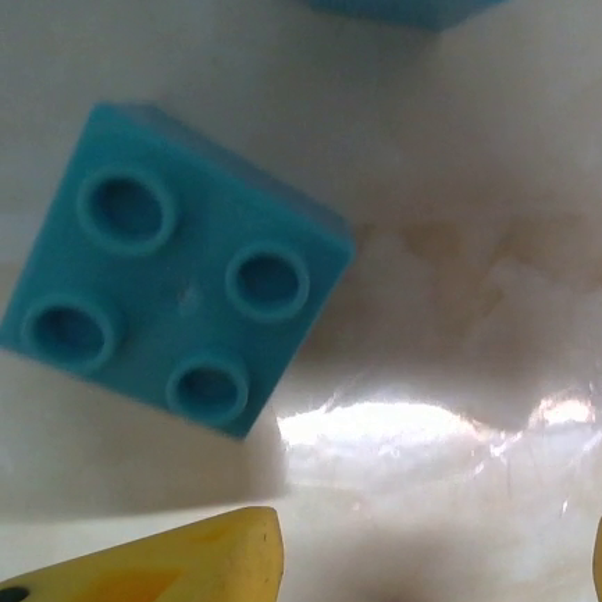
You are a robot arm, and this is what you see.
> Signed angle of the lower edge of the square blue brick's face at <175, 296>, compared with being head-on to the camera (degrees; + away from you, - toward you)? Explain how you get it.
Normal (right, down, forward): (-0.04, 0.32, -0.95)
Result: 19
